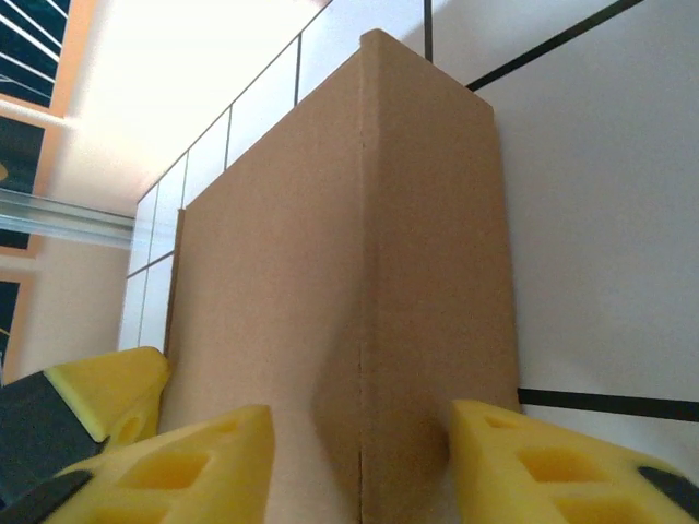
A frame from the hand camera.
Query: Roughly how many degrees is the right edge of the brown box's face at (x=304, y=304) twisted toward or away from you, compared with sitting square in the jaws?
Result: 52° toward me
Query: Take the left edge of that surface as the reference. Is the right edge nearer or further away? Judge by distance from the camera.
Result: nearer
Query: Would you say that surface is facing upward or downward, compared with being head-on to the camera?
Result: upward
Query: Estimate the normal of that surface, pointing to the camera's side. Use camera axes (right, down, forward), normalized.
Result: (-0.80, -0.17, -0.58)
